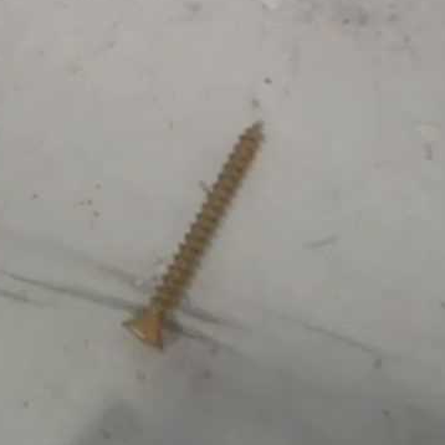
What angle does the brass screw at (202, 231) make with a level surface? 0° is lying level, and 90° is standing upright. 4°.
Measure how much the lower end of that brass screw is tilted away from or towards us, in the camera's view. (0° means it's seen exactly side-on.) Towards by 12°.
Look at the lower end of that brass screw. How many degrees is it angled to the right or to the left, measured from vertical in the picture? Left by 28°.
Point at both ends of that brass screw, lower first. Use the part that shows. (143, 342) and (259, 122)
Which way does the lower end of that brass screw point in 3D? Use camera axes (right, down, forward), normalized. [-0.48, 0.85, -0.23]
